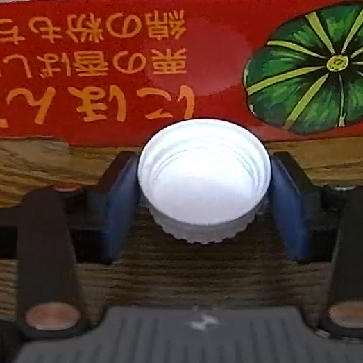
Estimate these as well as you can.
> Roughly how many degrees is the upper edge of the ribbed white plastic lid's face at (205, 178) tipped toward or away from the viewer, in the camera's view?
away by 31 deg
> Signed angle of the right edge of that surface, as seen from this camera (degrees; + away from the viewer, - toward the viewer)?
-3
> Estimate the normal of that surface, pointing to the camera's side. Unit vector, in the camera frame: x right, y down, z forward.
[-0.08, -0.51, -0.86]
